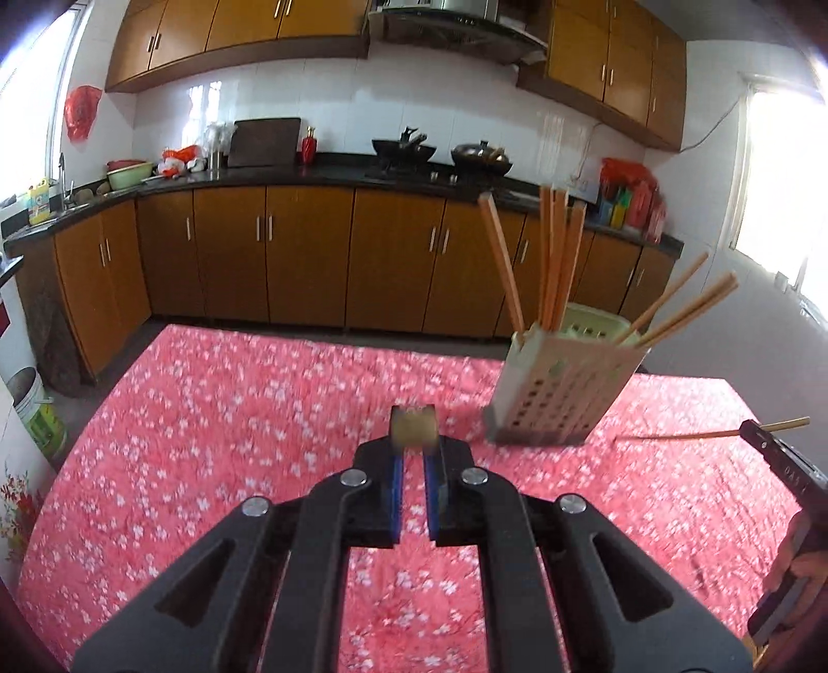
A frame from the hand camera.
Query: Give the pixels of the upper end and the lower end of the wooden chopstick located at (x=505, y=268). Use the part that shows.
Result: (x=483, y=193) and (x=522, y=345)
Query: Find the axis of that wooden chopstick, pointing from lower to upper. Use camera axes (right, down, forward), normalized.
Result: (-0.38, -0.60, -0.70)
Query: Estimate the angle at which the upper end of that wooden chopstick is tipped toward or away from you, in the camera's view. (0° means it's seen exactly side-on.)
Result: 43° toward
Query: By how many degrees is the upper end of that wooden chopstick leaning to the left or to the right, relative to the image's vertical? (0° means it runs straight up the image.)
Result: 14° left
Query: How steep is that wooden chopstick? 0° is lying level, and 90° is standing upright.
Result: 54°
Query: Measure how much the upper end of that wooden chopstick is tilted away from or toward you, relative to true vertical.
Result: 29° toward
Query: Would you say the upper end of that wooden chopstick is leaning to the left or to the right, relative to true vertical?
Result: left
